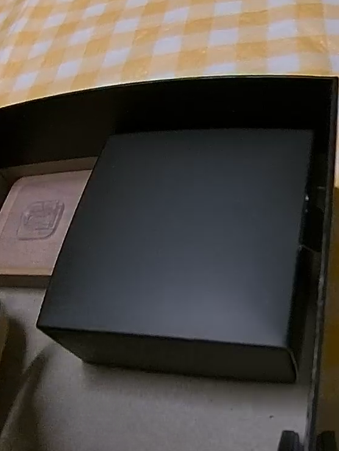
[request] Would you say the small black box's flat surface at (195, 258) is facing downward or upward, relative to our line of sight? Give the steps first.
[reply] Normal (right, down, forward): x=-0.30, y=-0.54, z=-0.79
Result: Up
